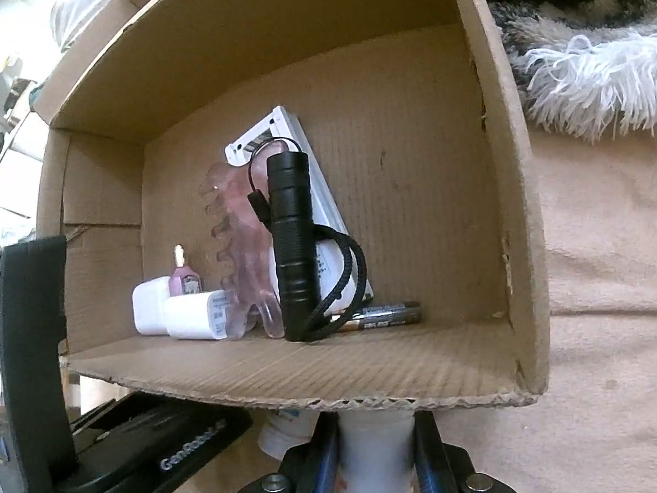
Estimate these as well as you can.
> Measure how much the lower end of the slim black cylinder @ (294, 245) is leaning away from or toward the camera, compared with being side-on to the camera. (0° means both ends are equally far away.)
4° toward the camera
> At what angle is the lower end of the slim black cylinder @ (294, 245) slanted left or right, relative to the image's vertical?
4° right
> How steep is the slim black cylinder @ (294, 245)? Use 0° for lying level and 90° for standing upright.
22°
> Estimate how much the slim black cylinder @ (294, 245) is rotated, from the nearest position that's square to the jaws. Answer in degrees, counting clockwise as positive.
-4
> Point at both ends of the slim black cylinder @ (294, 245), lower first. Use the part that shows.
(302, 340) and (290, 151)
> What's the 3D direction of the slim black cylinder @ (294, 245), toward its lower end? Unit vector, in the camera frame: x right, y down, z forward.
[0.07, 1.00, -0.06]
